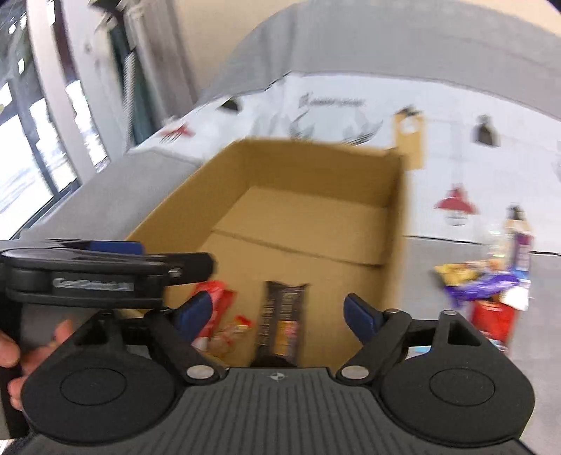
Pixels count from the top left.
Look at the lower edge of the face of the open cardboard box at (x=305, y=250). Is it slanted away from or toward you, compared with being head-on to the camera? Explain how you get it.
Normal (right, down, forward): [-0.13, -0.73, -0.67]
Result: toward me
